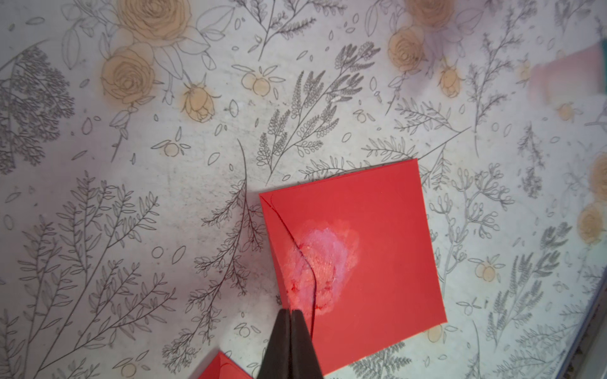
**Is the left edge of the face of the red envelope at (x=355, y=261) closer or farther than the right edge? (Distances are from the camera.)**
Closer

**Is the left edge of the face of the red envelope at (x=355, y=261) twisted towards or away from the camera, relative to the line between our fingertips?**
Towards

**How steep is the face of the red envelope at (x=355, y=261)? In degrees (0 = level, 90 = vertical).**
1 degree

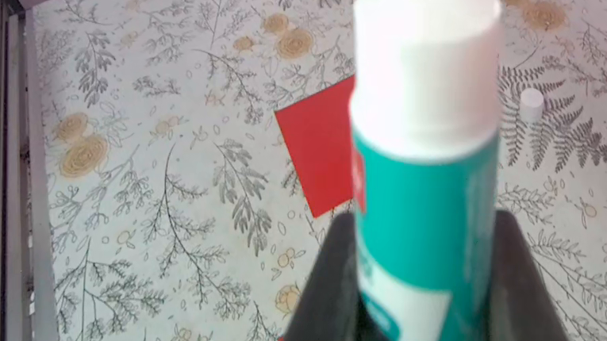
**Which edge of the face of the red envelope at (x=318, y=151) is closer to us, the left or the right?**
Right

